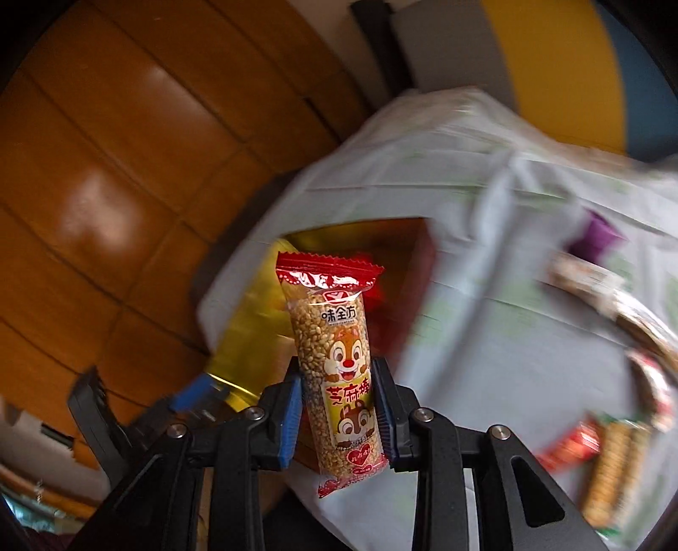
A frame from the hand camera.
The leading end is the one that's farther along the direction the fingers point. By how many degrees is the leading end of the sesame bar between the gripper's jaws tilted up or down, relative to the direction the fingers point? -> 70 deg up.
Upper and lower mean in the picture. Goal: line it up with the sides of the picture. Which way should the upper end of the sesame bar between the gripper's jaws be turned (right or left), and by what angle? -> Turn it 7 deg right.
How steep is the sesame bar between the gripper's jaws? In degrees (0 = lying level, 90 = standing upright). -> 31 deg.
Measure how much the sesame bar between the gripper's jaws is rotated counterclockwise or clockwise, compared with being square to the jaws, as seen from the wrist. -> 7 deg counterclockwise.
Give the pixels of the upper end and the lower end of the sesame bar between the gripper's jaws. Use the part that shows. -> (322, 246) and (352, 494)
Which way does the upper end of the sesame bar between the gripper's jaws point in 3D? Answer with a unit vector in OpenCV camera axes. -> x=-0.12, y=-0.98, z=0.16
